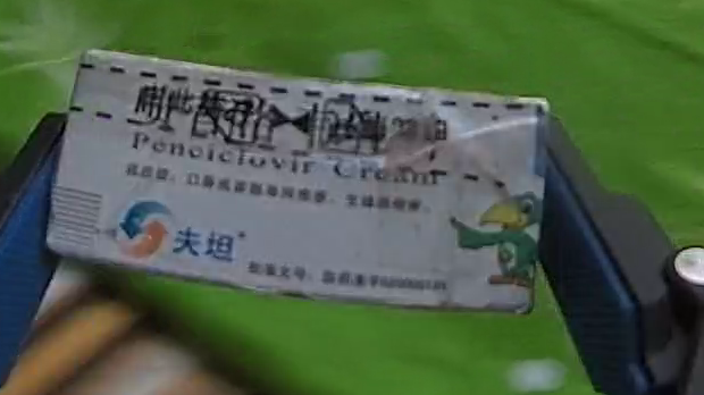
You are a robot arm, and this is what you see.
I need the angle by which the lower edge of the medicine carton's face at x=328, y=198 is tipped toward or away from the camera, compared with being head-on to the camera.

toward by 6°

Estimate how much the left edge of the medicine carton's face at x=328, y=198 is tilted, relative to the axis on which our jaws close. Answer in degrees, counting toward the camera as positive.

-2

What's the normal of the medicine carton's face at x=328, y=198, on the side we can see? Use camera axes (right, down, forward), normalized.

(0.04, -0.10, -0.99)

